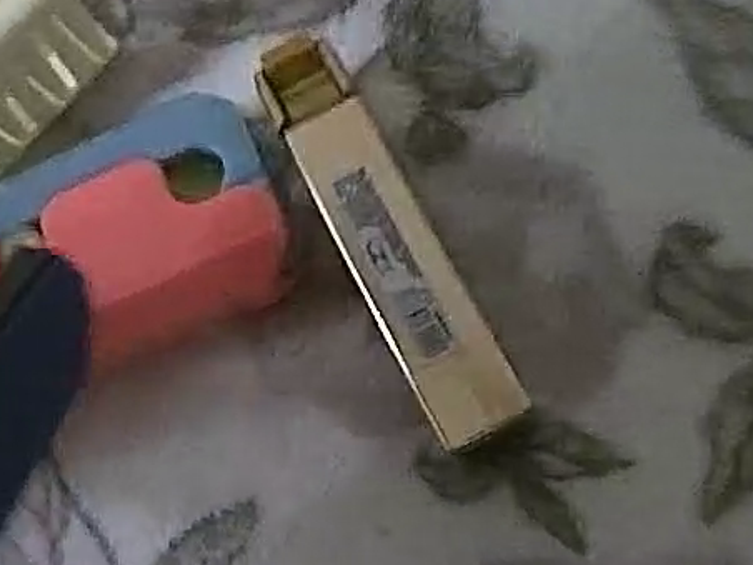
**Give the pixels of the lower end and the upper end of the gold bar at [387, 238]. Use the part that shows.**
[497, 432] and [282, 39]

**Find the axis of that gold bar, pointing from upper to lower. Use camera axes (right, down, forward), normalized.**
(0.44, 0.84, -0.33)

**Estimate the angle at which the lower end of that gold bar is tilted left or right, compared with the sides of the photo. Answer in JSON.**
{"direction": "right", "degrees": 29}

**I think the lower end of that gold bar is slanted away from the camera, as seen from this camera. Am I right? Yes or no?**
No.

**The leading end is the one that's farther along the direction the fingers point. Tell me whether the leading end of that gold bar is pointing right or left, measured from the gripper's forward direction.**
Left.

